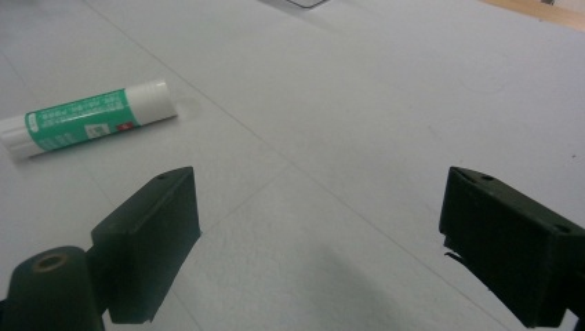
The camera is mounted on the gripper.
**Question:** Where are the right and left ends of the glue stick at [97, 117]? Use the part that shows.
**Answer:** [171, 97] and [2, 142]

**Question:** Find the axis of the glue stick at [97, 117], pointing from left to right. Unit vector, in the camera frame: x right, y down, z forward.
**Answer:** (0.92, -0.32, 0.22)

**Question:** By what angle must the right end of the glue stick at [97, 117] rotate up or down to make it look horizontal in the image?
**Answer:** Turn it down by 15°

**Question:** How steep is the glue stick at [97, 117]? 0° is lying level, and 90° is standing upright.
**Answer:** 1°

